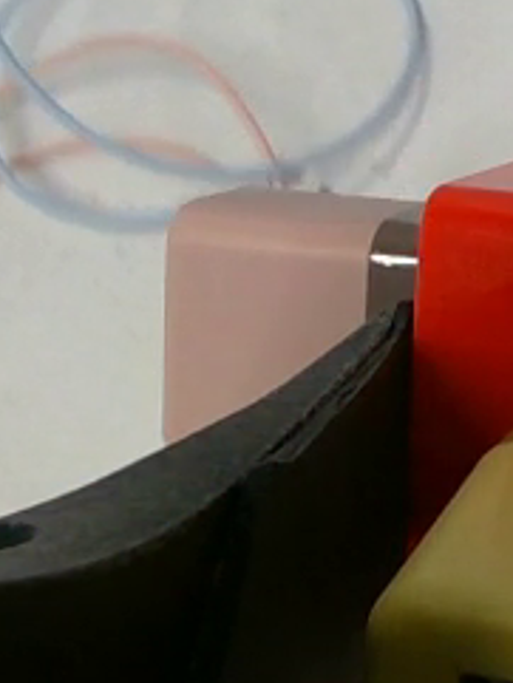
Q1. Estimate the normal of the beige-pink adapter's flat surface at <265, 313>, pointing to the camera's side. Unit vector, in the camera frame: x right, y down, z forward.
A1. x=-0.48, y=0.21, z=-0.85

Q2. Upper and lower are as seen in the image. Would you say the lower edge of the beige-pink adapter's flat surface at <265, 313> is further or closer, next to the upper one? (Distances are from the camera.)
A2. further

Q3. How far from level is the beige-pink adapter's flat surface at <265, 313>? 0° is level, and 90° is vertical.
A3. 32 degrees

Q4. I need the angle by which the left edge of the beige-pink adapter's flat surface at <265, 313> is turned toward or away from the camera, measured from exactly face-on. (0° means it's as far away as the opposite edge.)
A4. 29 degrees away from the camera

